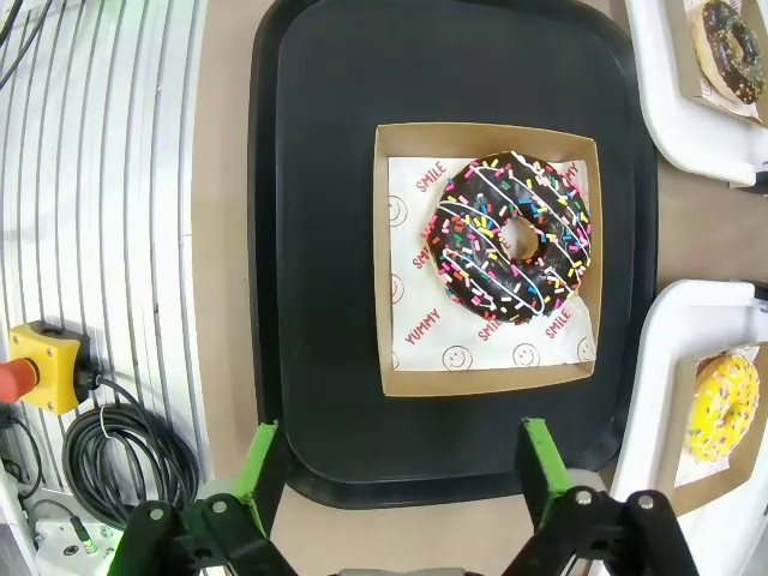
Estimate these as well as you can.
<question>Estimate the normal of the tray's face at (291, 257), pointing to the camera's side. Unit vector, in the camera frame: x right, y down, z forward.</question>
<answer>x=0.09, y=0.11, z=-0.99</answer>
